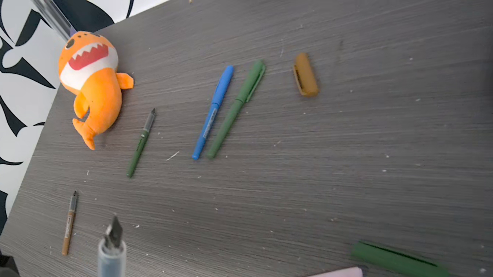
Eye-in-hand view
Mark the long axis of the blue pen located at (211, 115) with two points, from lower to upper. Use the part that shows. (194, 159) and (230, 65)
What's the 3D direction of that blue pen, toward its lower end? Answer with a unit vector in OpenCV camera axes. [-0.27, 0.84, -0.47]
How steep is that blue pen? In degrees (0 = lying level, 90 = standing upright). 1°
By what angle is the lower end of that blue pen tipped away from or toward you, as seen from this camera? 31° toward
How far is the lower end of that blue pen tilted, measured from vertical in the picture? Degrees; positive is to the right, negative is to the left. -21
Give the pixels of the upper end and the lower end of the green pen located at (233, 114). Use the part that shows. (263, 61) and (208, 157)
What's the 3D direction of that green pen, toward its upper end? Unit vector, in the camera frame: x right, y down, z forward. [0.44, -0.80, 0.40]
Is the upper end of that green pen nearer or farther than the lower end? farther
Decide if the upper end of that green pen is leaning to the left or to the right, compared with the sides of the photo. right
